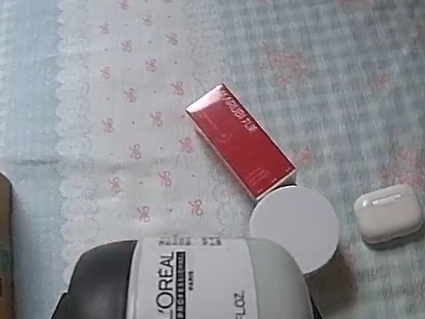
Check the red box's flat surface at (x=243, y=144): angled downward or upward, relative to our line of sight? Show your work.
Normal (right, down, forward): (-0.15, -0.33, -0.93)
Result: Up.
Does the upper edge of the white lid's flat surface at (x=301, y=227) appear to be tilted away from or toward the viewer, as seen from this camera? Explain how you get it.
Normal (right, down, forward): (-0.11, -0.36, -0.93)
Result: Away.
